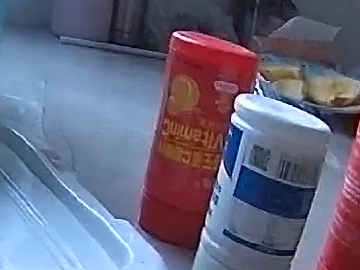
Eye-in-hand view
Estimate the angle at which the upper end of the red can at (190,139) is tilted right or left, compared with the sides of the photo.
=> 14° right.
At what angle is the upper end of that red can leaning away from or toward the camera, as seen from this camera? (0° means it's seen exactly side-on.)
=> 13° toward.
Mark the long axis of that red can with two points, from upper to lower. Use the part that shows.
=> (212,36) and (162,240)
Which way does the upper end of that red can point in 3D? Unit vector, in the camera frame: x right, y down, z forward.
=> x=0.26, y=-0.94, z=-0.23
